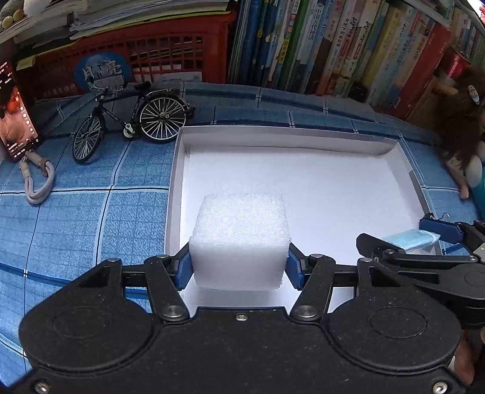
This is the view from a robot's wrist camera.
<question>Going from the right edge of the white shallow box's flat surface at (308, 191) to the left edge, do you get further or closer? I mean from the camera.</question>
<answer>Closer.</answer>
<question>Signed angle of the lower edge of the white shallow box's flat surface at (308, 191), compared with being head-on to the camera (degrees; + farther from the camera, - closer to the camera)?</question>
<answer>-31</answer>
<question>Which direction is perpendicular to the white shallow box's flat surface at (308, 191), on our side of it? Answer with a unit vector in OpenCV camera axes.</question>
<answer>x=0.10, y=-0.46, z=-0.88</answer>
